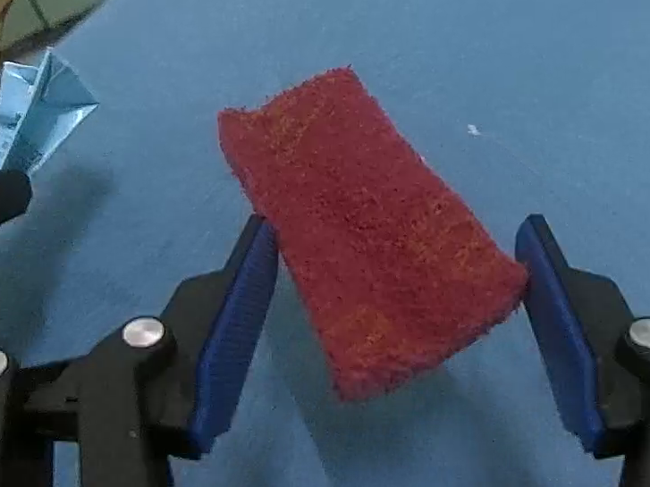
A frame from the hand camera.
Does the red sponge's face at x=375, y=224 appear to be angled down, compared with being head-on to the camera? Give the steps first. Normal (right, down, forward): x=-0.16, y=-0.55, z=-0.82
Result: no
